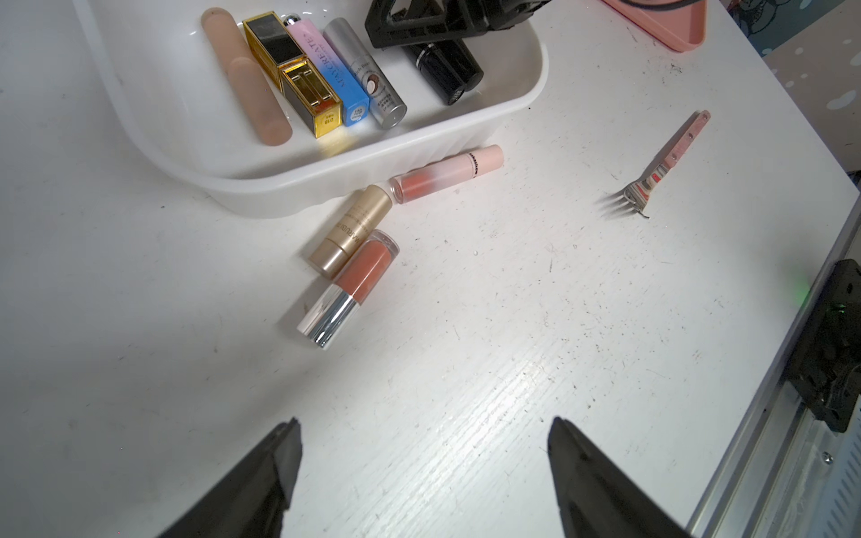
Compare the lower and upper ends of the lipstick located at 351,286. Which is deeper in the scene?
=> upper
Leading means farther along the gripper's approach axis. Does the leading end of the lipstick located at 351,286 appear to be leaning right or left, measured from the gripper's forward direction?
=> right
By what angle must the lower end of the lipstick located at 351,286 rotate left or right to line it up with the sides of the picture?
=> turn it right by 36°
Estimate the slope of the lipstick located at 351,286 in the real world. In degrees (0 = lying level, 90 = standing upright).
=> 2°
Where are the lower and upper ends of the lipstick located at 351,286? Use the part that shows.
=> 311,341 and 388,236
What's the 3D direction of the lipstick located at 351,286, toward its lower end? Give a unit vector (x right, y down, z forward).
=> (-0.52, 0.77, -0.37)
